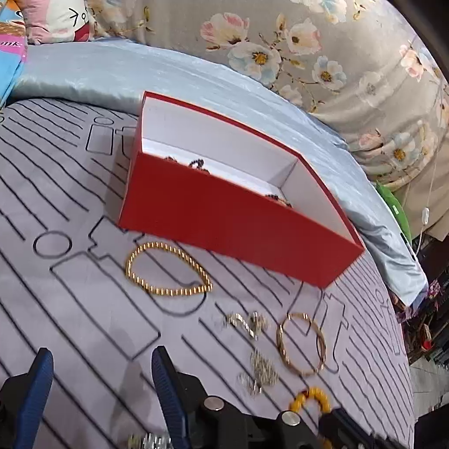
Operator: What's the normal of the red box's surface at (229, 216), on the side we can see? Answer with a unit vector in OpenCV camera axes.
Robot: [0.13, 0.68, -0.72]
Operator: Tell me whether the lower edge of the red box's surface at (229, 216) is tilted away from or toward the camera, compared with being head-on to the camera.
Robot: Away from the camera.
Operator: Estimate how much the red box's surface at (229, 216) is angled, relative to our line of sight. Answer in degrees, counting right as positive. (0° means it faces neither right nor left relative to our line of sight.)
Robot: 11
